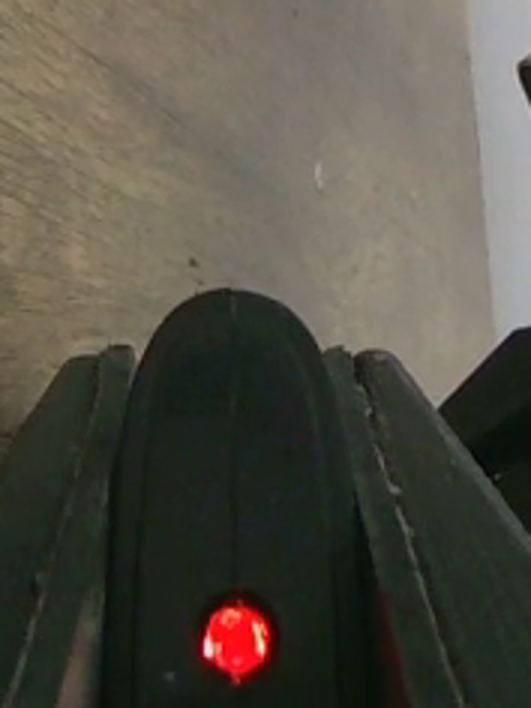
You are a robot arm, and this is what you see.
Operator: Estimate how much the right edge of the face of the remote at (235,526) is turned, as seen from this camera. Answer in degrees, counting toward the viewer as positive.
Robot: -2
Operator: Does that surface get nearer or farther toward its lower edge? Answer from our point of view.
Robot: Nearer.
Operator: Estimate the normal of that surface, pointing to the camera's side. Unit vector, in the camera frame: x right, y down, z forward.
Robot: [0.04, -0.70, -0.72]
